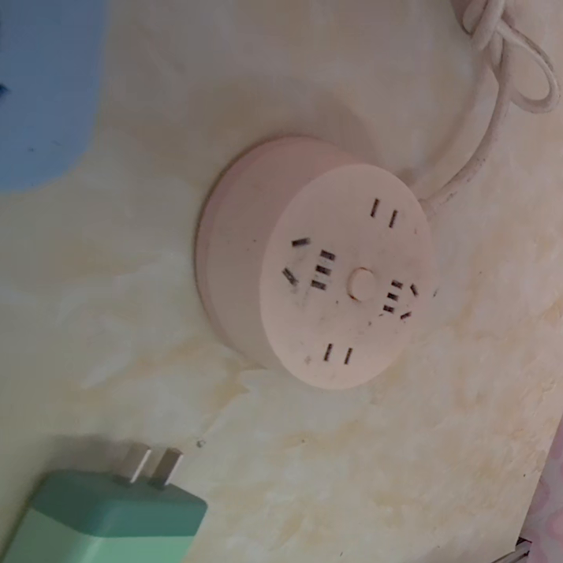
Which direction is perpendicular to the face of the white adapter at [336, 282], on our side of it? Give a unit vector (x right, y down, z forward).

(0.67, 0.29, -0.68)

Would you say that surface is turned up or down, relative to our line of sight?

down

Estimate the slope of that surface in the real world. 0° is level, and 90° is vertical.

1°

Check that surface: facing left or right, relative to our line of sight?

right

